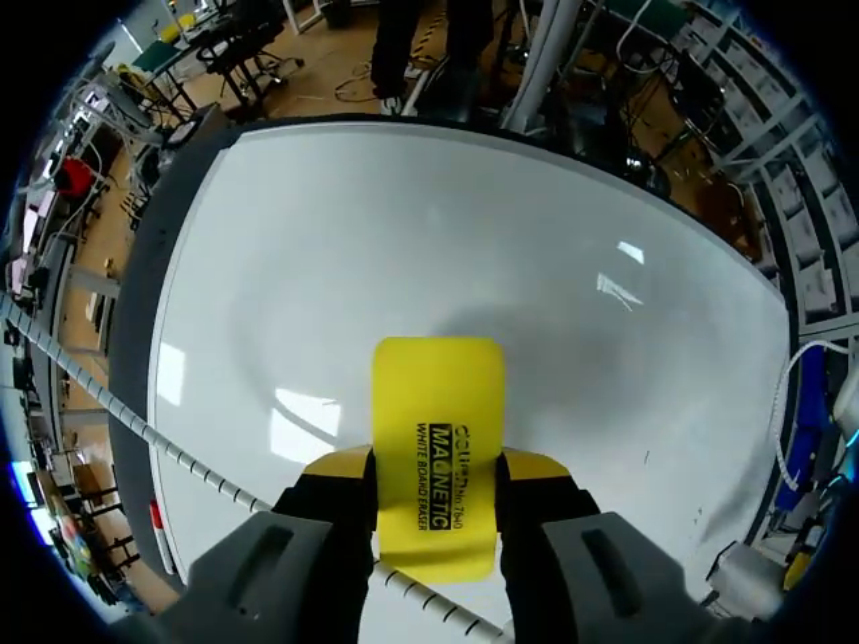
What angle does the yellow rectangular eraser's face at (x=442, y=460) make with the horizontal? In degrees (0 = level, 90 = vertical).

4°.

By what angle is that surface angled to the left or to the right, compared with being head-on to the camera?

Right by 4°.

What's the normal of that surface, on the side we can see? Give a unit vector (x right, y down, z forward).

(0.02, -0.21, -0.98)

